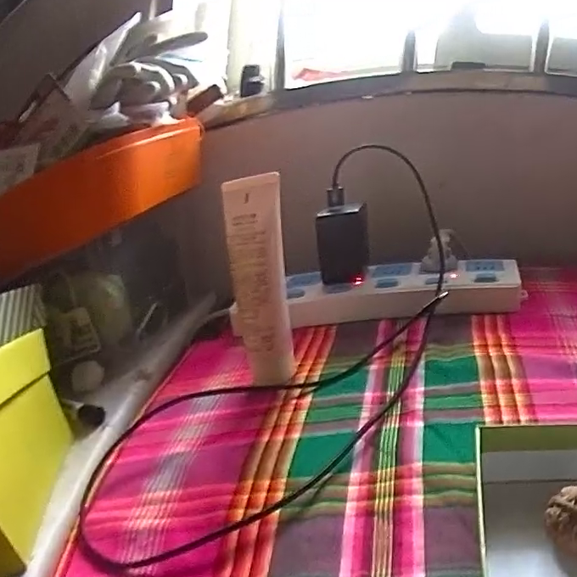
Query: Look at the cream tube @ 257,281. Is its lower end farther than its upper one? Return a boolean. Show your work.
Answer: Ends: lower 274,387; upper 249,176
Axis, upper to lower (right, down, forward): [0.16, 0.96, 0.22]
Result: True
